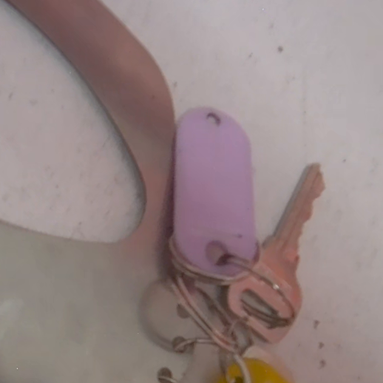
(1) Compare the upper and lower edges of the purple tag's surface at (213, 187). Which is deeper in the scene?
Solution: upper
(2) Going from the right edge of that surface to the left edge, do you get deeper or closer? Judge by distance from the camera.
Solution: closer
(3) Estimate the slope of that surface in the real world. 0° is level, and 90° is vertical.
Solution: 2°
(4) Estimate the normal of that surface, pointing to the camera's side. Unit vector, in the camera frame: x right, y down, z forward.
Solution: (0.52, -0.35, -0.78)
